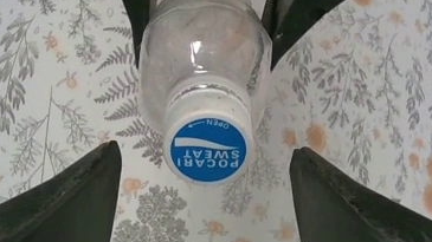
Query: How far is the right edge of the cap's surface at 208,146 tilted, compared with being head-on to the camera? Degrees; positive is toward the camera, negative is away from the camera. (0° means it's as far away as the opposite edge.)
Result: -2
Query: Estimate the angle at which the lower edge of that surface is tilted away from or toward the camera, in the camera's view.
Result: 29° away from the camera.
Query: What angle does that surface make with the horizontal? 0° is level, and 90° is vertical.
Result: 42°.
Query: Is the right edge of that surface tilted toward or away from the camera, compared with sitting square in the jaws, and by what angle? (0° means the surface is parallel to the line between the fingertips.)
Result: 2° away from the camera.
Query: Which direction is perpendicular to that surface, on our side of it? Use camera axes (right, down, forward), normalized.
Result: x=0.04, y=0.44, z=-0.90
